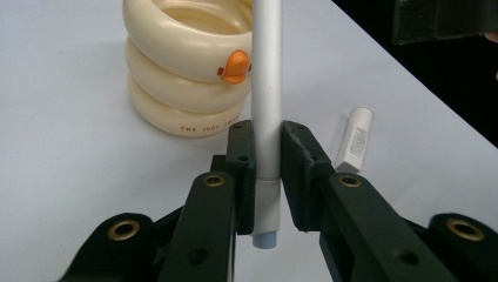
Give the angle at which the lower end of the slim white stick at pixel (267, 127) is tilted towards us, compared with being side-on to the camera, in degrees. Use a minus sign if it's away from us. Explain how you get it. Ends: lower (266, 248); upper (268, 0)
Axis, upper to lower (right, down, forward): x=0.00, y=1.00, z=0.09
Result: -2
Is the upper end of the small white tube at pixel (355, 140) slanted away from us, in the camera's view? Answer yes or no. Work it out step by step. Ends: upper (363, 107); lower (347, 173)
Axis, lower to upper (right, down, forward): x=0.42, y=-0.69, z=0.60
Result: Yes
